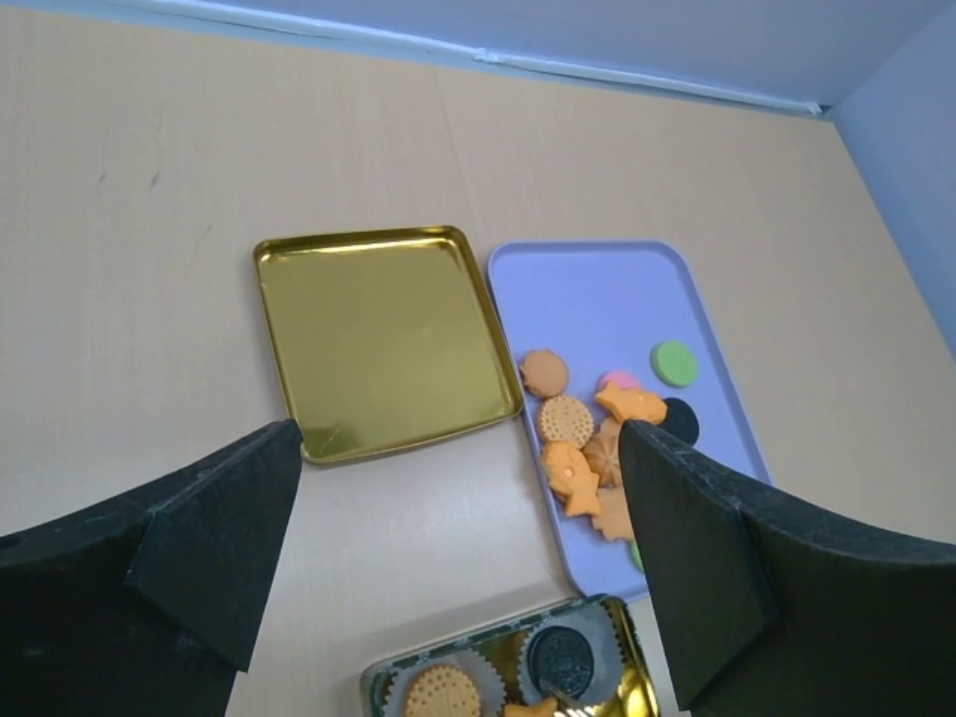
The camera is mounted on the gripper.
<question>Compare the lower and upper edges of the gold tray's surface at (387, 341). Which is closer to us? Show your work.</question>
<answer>Normal (right, down, forward): (0.33, -0.38, -0.86)
Result: the lower edge</answer>
